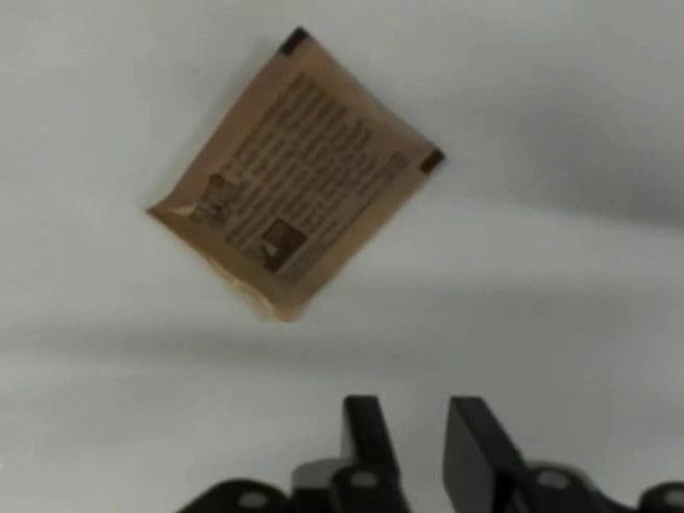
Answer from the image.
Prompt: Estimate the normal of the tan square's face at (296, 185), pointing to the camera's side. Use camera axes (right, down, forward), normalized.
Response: (0.21, 0.49, -0.85)

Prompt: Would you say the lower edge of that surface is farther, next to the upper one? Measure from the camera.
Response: yes

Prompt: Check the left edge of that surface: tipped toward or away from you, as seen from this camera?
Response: toward

